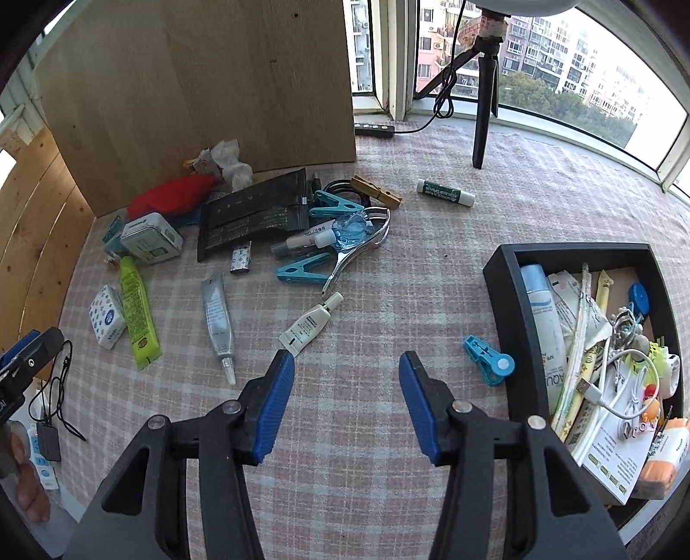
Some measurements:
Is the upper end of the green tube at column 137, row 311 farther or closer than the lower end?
farther
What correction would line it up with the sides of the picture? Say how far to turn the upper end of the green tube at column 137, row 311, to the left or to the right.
turn it 12 deg right
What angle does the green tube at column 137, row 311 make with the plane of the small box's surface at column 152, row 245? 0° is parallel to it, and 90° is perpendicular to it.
66 deg
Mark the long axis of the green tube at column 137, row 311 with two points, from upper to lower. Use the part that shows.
column 128, row 256 and column 151, row 366
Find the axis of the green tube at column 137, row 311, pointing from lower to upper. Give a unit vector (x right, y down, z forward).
[-0.51, -0.80, 0.30]
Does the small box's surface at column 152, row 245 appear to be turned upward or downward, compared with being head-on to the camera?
down
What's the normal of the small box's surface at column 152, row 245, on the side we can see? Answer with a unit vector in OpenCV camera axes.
[0.13, 0.88, -0.45]
